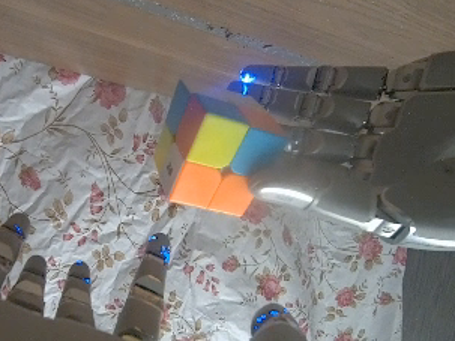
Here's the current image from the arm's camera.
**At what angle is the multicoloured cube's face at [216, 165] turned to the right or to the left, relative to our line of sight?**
right by 19°

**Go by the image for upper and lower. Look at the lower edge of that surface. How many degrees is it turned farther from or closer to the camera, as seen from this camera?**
farther by 29°

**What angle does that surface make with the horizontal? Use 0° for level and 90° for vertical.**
59°

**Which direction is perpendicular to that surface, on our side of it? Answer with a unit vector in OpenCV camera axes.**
[0.31, 0.47, -0.82]

